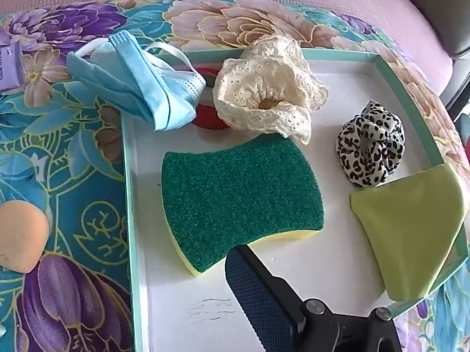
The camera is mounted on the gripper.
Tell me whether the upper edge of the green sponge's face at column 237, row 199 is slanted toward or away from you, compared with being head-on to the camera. away
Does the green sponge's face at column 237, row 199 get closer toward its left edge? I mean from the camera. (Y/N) Y
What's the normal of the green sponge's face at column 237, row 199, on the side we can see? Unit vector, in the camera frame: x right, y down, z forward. x=0.19, y=-0.45, z=-0.87
